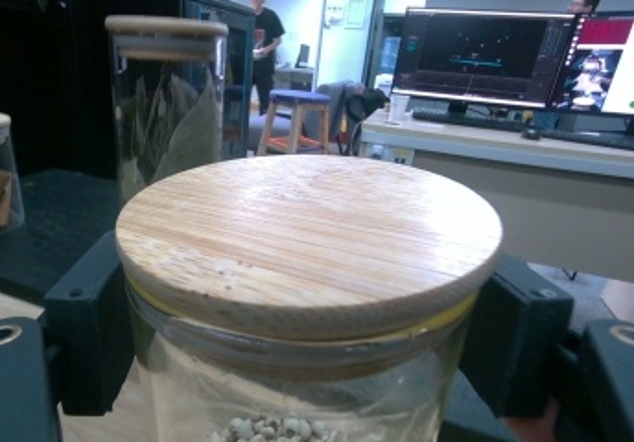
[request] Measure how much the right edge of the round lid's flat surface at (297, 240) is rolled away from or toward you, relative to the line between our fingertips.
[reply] toward by 2°
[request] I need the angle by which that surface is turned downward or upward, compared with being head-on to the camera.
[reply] up by 60°
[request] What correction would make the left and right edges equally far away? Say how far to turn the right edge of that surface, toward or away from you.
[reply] turn it toward me by 4°
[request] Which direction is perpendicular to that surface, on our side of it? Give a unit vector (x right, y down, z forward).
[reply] (0.05, -0.89, -0.45)
